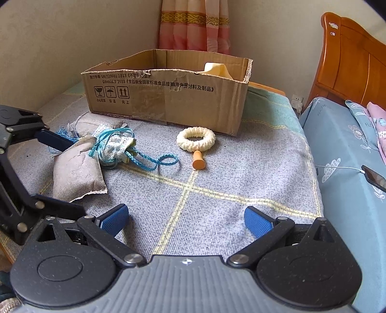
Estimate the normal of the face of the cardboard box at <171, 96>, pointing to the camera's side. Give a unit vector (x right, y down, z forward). [-0.29, 0.63, -0.72]
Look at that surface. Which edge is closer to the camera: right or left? the right edge
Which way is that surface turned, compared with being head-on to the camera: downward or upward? downward
